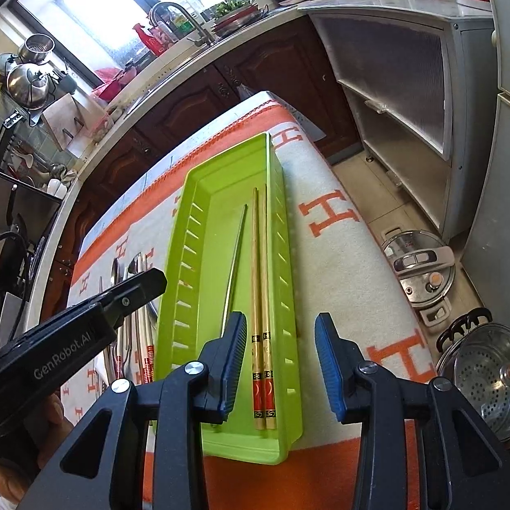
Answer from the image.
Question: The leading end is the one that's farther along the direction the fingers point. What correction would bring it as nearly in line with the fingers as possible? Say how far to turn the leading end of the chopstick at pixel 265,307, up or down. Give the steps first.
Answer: Ends: upper 263,184; lower 270,429
Axis, lower to upper (right, down, forward): (0.00, -0.84, 0.55)
Fingers: (0.09, -0.24, 0.97)
Result: Turn it down by 43°.

